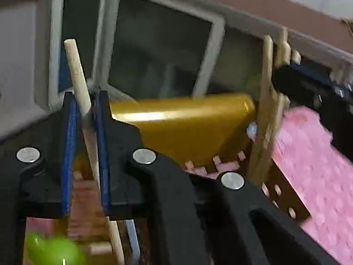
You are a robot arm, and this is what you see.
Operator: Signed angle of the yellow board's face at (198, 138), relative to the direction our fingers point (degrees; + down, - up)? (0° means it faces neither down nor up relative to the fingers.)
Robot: 7
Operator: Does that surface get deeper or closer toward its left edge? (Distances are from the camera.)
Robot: closer
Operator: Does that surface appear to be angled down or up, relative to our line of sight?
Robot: down
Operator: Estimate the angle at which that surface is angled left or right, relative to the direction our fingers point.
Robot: 7° right
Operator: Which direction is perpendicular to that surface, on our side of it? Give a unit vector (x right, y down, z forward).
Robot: [0.39, 0.66, -0.64]
